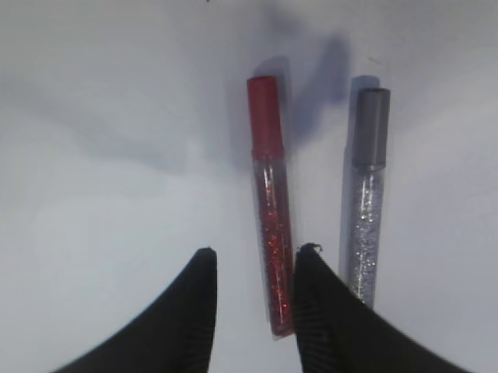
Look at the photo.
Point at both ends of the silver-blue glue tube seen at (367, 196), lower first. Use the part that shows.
(361, 305) and (373, 88)

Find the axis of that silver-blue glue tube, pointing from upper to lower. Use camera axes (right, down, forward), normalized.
x=0.06, y=0.92, z=0.38

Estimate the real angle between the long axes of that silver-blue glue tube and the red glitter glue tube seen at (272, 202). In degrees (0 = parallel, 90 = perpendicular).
3°

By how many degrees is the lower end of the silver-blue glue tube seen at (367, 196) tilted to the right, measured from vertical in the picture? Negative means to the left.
-3

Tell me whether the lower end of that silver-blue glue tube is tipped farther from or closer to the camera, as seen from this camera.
farther

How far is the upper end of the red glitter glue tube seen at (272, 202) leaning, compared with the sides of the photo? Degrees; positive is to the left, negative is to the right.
5

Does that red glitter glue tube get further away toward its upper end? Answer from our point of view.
no

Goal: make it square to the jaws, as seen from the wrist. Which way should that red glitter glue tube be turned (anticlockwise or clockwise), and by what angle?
turn it clockwise by 6°

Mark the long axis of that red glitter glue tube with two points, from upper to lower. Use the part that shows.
(262, 76) and (284, 336)

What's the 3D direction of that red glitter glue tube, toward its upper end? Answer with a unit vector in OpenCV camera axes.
x=-0.10, y=-0.93, z=-0.36

